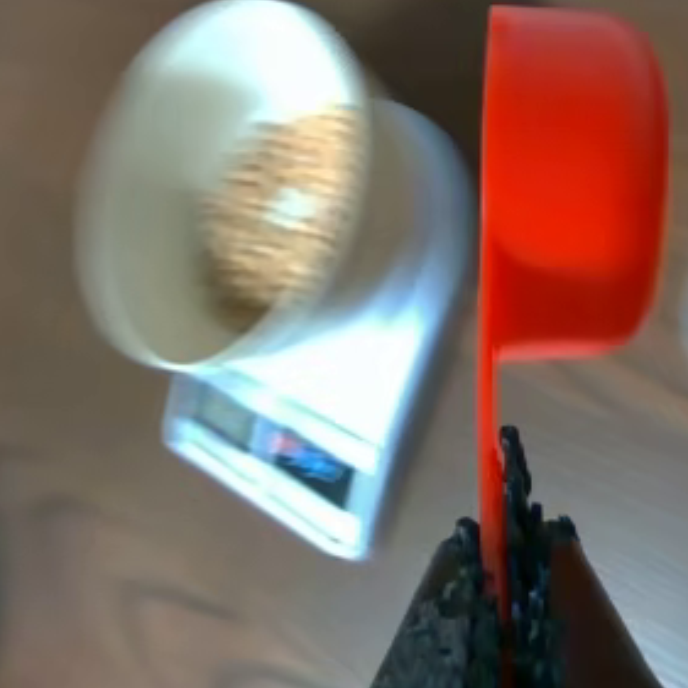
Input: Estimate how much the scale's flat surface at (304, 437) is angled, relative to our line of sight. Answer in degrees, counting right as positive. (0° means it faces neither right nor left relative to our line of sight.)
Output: -45
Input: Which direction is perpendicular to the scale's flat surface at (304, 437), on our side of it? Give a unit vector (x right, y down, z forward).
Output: [-0.67, 0.02, -0.74]
